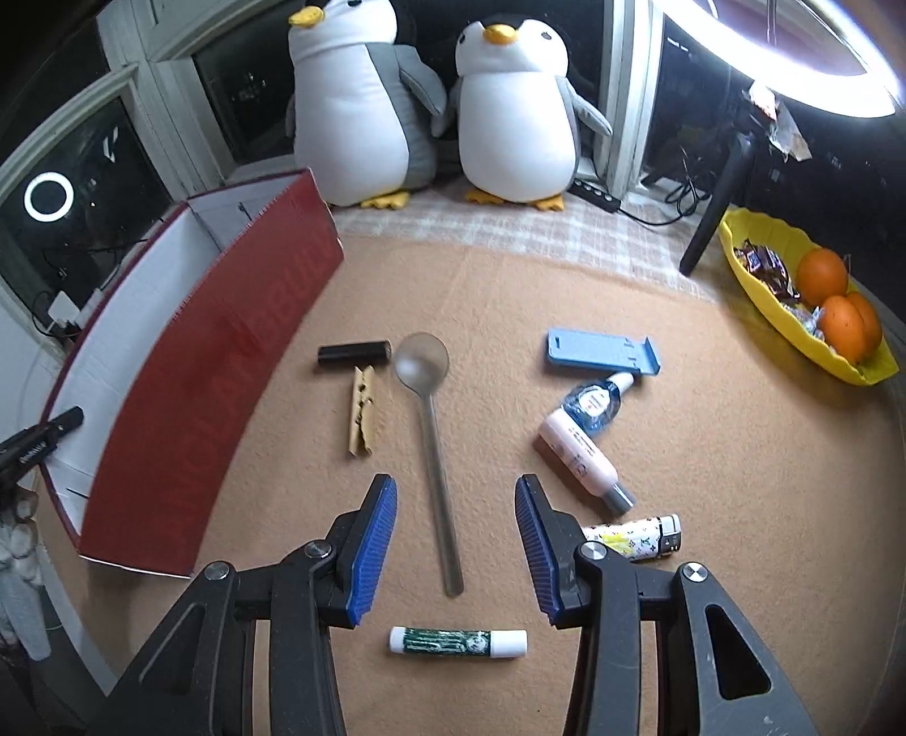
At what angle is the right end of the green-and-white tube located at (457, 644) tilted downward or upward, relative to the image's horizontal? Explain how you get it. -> Ends: right (528, 644); left (388, 637)
Result: 3° downward
